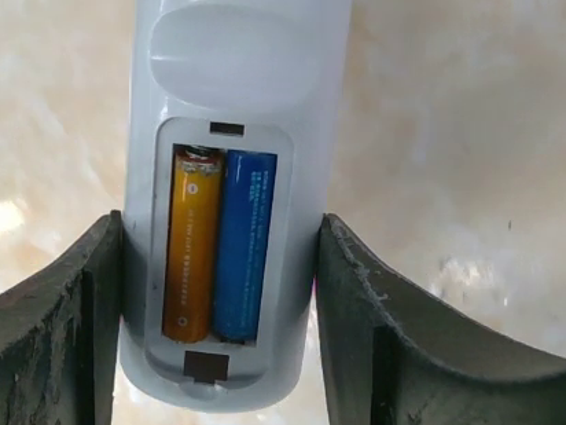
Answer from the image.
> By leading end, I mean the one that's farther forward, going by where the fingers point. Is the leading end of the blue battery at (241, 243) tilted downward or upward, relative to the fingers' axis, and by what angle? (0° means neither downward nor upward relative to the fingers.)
up by 54°
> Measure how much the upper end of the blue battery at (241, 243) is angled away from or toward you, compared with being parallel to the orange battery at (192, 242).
0°
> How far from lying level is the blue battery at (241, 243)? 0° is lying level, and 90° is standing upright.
5°
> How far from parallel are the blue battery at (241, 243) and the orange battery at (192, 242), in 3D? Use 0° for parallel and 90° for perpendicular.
2°
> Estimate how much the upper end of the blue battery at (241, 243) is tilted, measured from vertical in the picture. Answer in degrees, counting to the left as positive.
-7
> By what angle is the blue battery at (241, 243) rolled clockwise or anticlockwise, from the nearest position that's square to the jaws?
clockwise by 7°
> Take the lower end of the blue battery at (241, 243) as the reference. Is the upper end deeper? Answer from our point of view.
no
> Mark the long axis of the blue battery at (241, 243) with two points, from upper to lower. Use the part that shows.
(252, 151) and (229, 339)
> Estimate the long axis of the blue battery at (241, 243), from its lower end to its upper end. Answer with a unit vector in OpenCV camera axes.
(0.13, -0.93, -0.33)
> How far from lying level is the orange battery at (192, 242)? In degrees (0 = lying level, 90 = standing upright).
5°
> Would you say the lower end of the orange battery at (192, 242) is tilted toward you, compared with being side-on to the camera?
no
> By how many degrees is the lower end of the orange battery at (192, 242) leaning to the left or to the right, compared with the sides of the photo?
left by 3°
